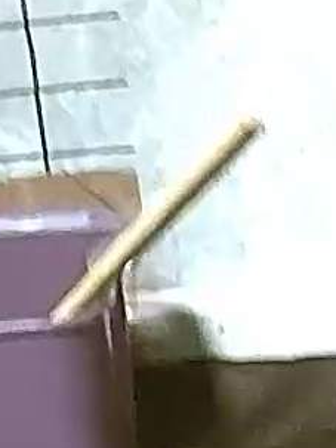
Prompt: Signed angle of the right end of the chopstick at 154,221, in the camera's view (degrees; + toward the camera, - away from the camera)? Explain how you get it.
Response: Ends: right 258,121; left 52,324
Axis, left to right (right, down, forward): x=0.53, y=-0.53, z=-0.66
Result: 43

